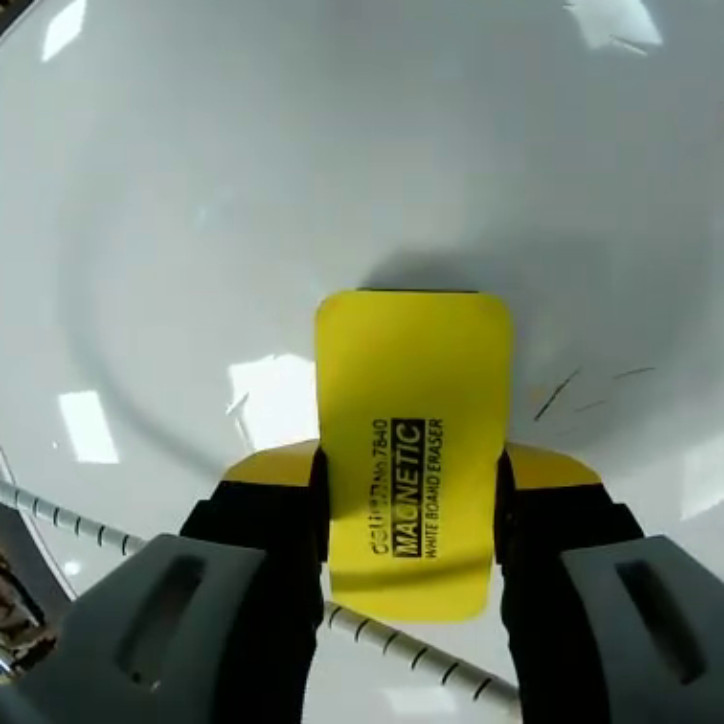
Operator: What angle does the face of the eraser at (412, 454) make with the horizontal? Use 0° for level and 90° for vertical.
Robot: 6 degrees.
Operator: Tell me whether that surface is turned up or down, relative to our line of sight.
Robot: Down.
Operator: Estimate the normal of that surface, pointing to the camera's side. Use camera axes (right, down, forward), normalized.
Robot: x=-0.11, y=0.13, z=-0.98
